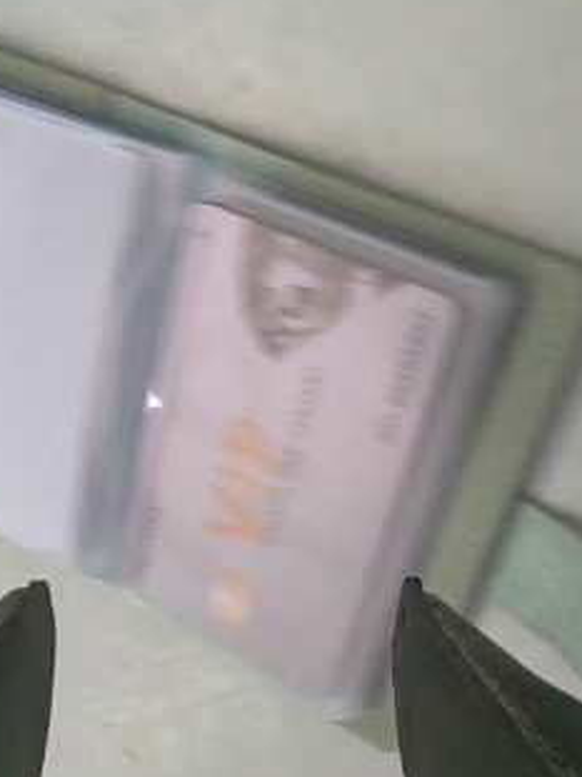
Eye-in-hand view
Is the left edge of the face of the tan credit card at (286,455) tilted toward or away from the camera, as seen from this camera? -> Away.
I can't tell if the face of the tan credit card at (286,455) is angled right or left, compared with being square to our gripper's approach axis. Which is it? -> Left.
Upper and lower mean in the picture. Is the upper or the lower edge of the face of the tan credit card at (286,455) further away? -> Lower.
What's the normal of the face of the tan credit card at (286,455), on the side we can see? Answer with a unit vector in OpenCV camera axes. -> [-0.48, 0.21, -0.85]
